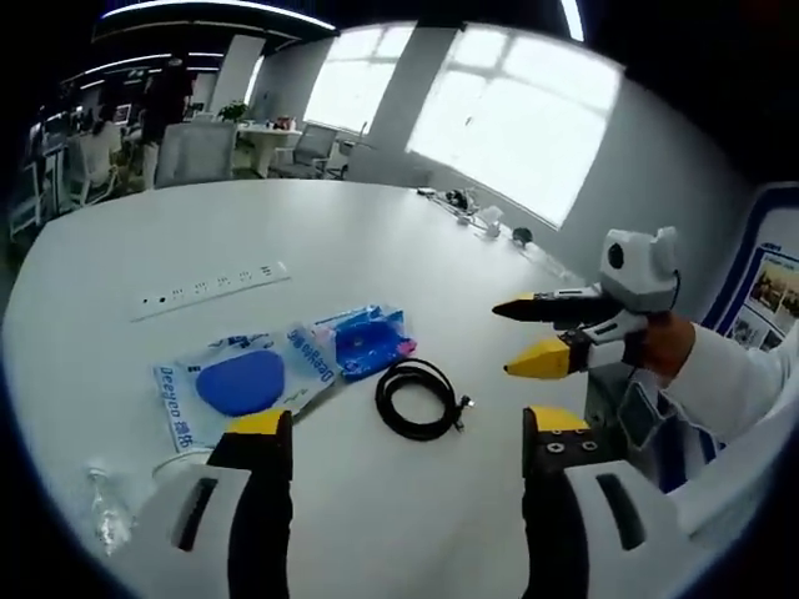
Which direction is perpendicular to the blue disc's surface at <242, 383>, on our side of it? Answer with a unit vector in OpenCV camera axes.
(0.33, -0.79, -0.51)
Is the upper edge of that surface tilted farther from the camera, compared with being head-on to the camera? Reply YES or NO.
YES
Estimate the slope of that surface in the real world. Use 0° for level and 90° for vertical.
2°
